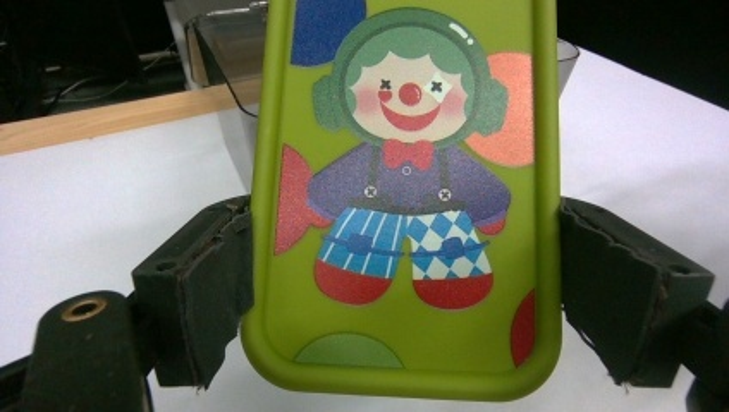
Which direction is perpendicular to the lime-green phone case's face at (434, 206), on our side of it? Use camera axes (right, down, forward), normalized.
x=-0.10, y=-0.07, z=-0.99
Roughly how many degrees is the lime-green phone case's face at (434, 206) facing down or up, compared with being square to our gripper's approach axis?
23° up
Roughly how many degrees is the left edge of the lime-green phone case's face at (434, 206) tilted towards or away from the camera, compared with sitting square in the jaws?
6° away
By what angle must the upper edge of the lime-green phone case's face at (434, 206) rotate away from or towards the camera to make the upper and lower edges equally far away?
turn it 4° towards the camera
